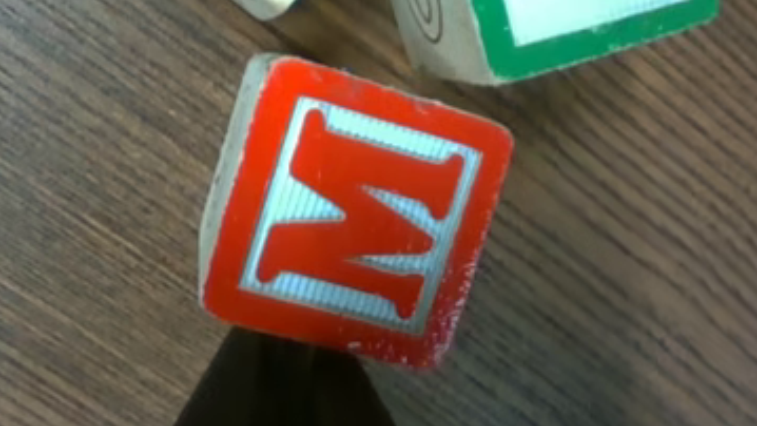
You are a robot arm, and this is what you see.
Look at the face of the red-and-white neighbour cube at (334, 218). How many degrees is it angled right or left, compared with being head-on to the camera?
Right by 10°
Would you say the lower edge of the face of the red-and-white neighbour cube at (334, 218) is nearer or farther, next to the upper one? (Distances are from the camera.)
Farther
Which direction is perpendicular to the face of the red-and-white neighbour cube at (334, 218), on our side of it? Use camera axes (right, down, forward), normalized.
[0.22, 0.24, -0.94]
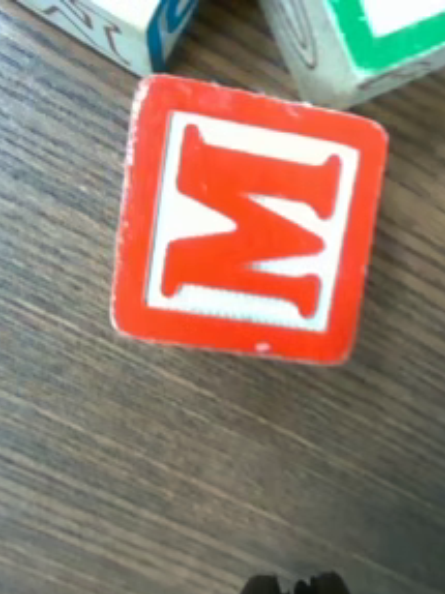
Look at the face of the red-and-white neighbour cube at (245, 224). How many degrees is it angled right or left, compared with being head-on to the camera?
Right by 4°
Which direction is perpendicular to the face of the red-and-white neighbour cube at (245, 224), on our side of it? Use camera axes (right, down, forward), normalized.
[0.03, 0.09, -1.00]
